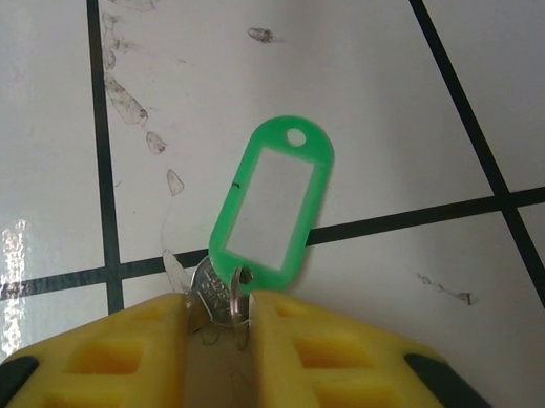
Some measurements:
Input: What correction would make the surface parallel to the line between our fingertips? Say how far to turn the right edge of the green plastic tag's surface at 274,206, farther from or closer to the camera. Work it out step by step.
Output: Normal (right, down, forward): [0.07, -0.27, -0.96]
Line between the fingertips: [0.99, -0.03, 0.13]
Result: Turn it farther from the camera by 3°.
